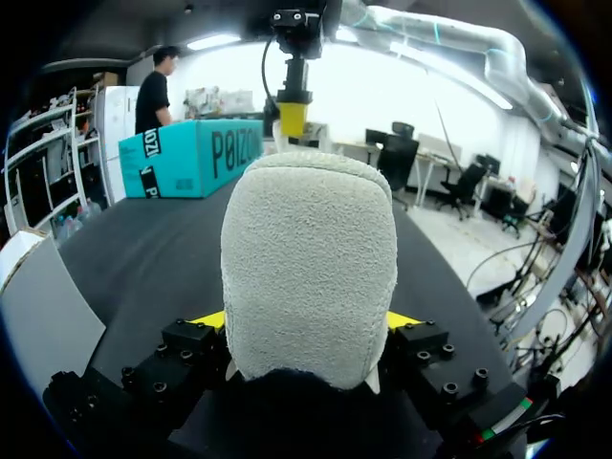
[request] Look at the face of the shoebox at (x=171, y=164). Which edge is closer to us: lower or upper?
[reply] Upper
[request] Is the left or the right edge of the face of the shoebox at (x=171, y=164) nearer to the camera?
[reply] Right
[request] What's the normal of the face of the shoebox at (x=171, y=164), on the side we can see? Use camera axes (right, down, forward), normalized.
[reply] (-0.08, 0.49, -0.87)
